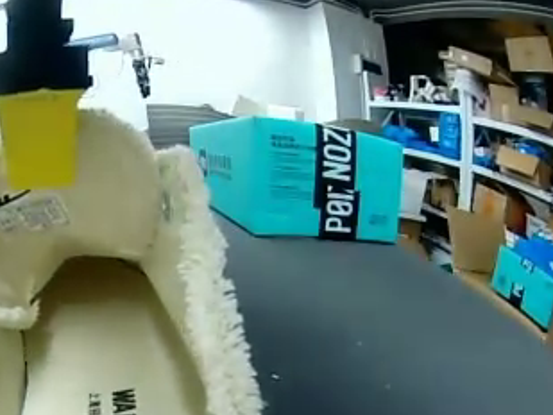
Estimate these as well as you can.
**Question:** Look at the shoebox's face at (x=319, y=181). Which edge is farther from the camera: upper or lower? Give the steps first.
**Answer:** Normal (right, down, forward): [0.40, 0.18, -0.90]
Result: lower

